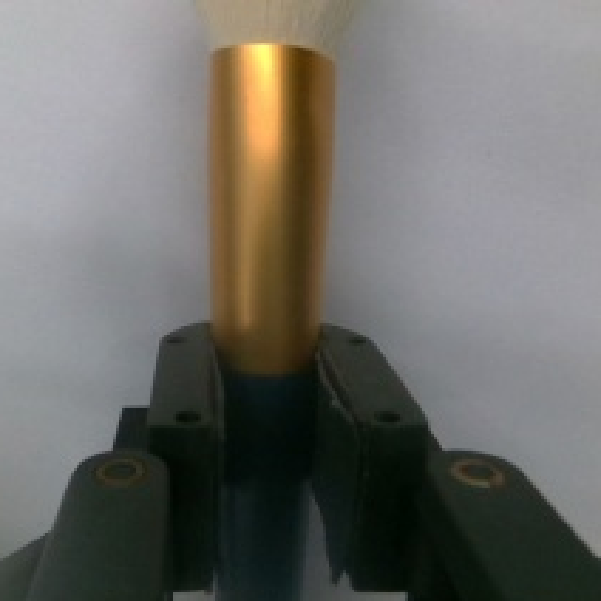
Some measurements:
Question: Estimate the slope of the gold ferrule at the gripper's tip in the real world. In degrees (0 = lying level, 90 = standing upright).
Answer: 9 degrees

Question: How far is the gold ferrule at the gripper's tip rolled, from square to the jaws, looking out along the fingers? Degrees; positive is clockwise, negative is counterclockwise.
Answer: 2

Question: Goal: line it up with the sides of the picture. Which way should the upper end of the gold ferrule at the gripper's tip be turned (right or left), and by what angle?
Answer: turn it left by 4 degrees

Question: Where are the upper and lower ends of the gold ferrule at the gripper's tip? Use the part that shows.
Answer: (280,43) and (259,373)

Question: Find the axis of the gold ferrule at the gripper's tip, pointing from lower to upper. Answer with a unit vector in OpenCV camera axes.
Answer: [0.07, -0.98, -0.17]

